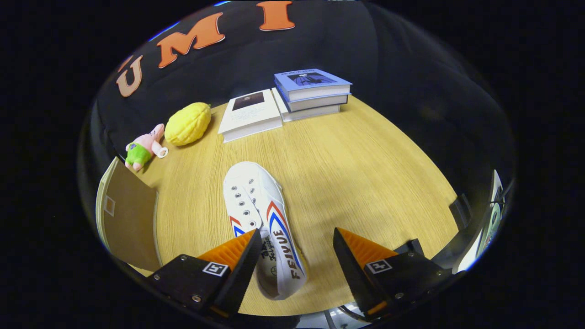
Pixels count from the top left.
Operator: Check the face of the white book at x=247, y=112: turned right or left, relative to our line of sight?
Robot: left
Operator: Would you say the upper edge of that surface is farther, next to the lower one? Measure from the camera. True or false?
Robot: true
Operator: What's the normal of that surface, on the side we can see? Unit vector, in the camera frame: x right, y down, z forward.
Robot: (-0.15, -0.61, -0.78)
